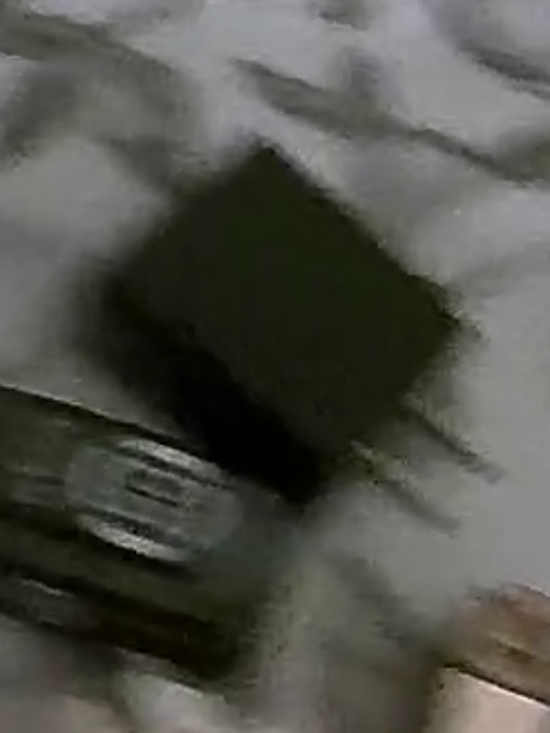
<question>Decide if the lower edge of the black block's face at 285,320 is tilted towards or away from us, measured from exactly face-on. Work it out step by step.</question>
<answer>Normal (right, down, forward): [0.23, -0.40, -0.89]
Result: towards</answer>
